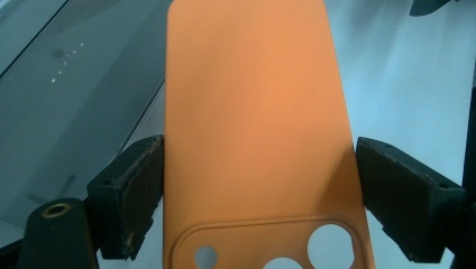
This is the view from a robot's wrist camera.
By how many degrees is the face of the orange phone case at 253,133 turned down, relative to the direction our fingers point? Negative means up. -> -35
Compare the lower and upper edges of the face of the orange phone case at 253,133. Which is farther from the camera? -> upper
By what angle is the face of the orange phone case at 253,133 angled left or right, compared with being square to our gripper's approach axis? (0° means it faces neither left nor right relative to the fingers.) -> 0°
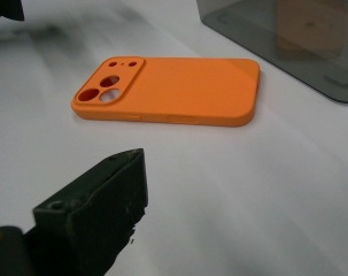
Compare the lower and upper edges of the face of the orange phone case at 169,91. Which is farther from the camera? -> upper
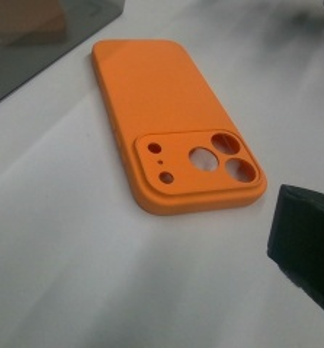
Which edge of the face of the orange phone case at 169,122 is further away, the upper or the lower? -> upper
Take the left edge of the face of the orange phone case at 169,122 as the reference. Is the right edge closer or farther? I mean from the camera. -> farther
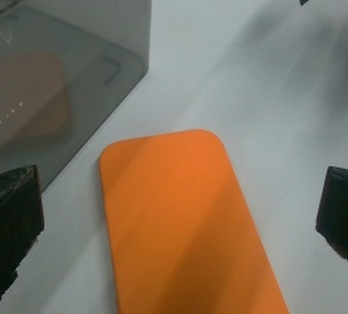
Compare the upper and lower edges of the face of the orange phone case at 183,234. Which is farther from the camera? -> upper
